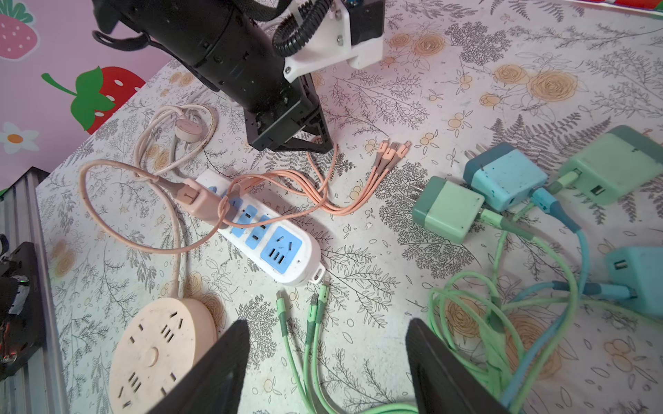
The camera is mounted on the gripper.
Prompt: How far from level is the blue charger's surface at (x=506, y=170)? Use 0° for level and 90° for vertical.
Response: 5 deg.

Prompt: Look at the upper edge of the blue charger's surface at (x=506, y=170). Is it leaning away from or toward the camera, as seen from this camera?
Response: Away from the camera.

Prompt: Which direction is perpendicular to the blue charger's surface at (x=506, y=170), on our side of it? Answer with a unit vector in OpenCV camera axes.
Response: x=-0.33, y=-0.43, z=-0.84

